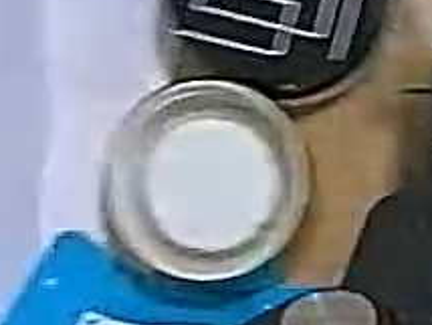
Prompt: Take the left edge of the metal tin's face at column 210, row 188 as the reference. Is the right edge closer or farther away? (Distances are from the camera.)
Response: Closer.

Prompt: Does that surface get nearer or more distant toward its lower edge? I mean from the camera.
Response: Nearer.

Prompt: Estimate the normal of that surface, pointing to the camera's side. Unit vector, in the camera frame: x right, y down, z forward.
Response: (-0.25, -0.19, -0.95)

